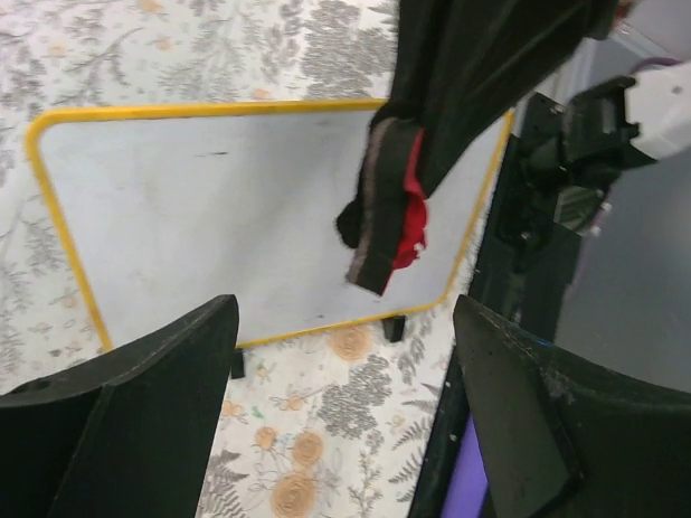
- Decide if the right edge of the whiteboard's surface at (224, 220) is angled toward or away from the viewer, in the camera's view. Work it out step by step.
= Normal (right, down, forward): (0.34, 0.64, -0.69)
Result: away from the viewer
